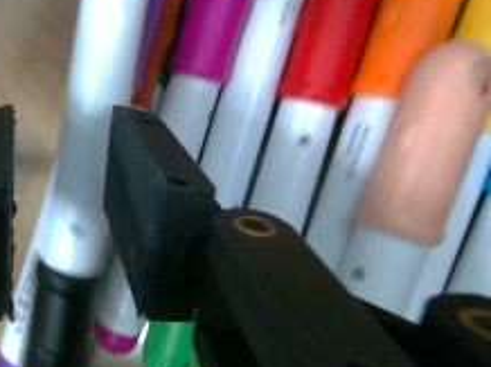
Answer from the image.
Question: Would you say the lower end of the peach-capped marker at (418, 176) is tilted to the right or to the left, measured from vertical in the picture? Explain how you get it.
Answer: Ends: lower (371, 302); upper (468, 41)
Result: to the left

